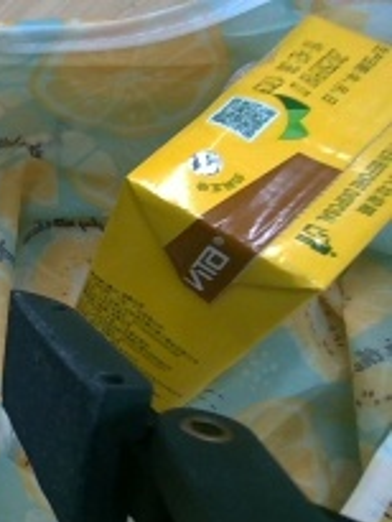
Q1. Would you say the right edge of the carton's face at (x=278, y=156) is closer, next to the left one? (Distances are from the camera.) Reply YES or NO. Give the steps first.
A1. Normal (right, down, forward): x=0.34, y=-0.48, z=-0.81
Result: NO

